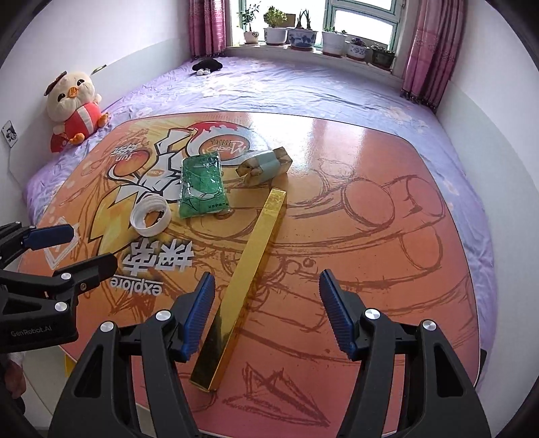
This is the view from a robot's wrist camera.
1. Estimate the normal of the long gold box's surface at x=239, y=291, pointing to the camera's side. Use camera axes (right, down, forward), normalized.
x=0.04, y=-0.59, z=-0.81
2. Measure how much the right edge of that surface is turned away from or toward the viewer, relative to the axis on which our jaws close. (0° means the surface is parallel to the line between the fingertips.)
Away by 2°
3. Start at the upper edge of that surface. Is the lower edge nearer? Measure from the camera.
Yes
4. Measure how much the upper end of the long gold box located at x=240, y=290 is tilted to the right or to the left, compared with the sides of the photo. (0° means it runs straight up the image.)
Right by 22°
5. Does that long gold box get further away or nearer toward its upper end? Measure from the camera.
Further away
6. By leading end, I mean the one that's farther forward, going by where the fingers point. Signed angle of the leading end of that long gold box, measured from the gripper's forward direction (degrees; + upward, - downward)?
39
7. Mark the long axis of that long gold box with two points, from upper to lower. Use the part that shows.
x=281, y=190 and x=200, y=389
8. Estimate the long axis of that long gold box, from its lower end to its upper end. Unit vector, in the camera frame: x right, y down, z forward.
x=0.31, y=-0.76, z=0.57
